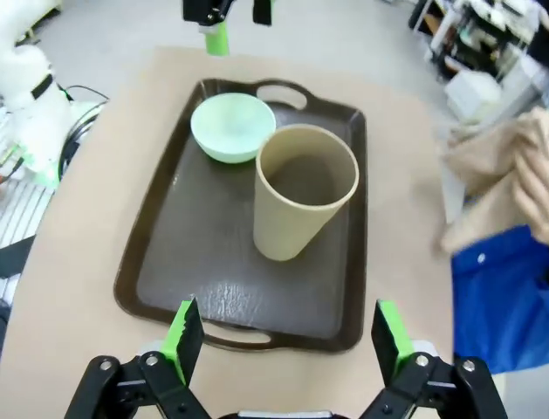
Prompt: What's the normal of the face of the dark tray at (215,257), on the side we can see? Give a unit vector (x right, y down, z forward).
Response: [0.13, -0.47, -0.87]

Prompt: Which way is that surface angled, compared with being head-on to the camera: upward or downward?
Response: Upward

